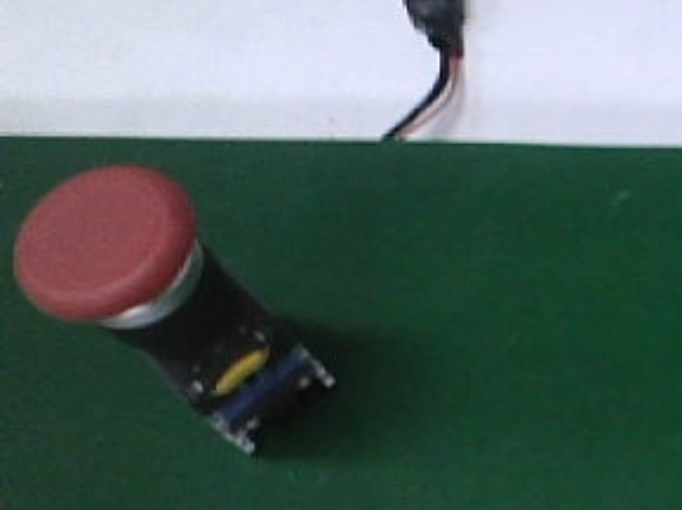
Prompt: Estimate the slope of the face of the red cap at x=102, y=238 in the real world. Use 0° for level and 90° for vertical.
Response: 4 degrees

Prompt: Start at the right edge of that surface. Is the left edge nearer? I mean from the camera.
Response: no

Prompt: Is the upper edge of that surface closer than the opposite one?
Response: no

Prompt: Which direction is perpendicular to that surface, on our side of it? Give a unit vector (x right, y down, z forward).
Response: x=-0.32, y=-0.49, z=-0.81

